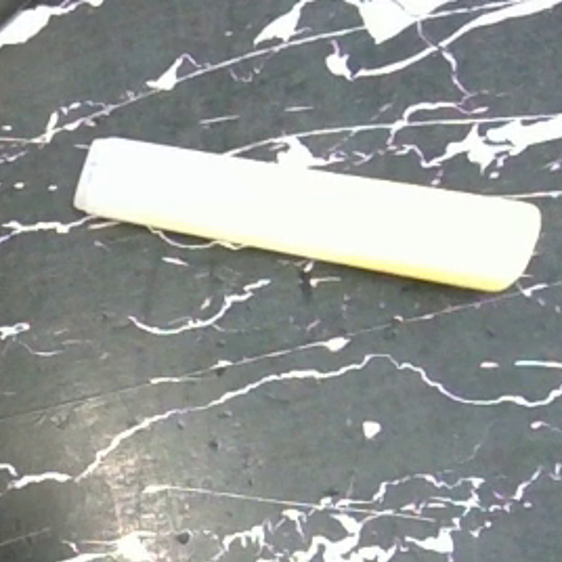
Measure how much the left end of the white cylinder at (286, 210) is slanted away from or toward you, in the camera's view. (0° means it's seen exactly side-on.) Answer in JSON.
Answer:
{"direction": "toward", "degrees": 3}
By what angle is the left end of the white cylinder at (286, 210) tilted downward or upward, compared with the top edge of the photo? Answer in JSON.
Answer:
{"direction": "up", "degrees": 11}
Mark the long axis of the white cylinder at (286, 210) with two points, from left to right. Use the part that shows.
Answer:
(81, 170) and (530, 257)
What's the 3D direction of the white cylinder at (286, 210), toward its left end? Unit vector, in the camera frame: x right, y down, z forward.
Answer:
(-0.96, -0.29, -0.07)
